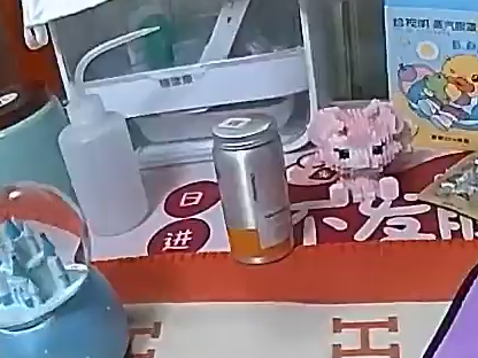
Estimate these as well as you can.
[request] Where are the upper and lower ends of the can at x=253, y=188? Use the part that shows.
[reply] x=244, y=113 and x=263, y=263
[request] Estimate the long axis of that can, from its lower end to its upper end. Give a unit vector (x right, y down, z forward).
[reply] [-0.14, -0.92, -0.36]
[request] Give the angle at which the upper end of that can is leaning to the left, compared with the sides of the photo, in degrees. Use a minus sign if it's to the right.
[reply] 7
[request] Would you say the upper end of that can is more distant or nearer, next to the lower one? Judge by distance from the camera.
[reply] Nearer
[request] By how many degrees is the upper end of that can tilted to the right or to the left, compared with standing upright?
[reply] Right by 3°
